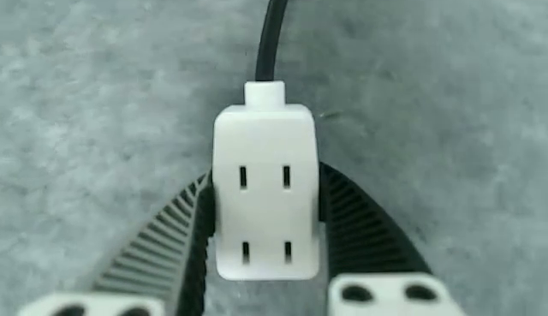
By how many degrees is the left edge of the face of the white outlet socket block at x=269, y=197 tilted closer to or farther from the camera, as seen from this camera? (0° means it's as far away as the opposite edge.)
3° farther

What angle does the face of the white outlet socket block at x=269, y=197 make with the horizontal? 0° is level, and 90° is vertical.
8°

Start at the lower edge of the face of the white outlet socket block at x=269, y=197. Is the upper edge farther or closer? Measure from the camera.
closer

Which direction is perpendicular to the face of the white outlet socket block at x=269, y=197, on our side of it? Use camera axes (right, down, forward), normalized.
x=-0.04, y=0.20, z=-0.98

